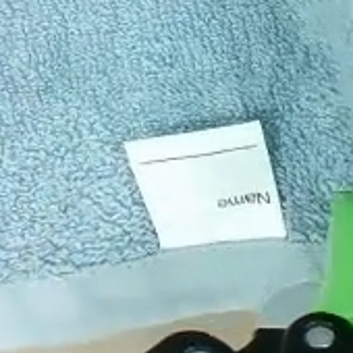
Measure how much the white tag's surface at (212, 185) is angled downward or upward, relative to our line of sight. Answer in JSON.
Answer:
{"direction": "down", "degrees": 27}
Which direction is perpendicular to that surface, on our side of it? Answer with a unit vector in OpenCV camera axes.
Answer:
[-0.10, 0.44, -0.89]
